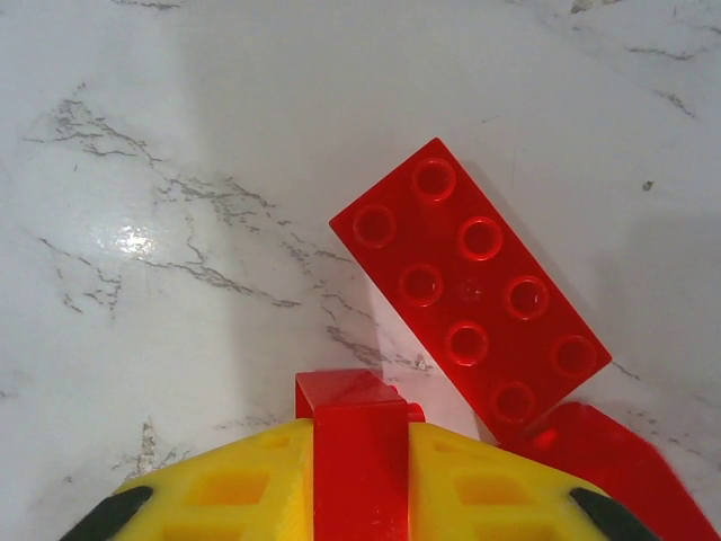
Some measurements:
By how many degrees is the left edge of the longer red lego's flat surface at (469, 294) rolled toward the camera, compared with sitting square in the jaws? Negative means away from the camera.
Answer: -3
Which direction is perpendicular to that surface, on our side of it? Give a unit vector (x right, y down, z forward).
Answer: (-0.07, 0.00, -1.00)
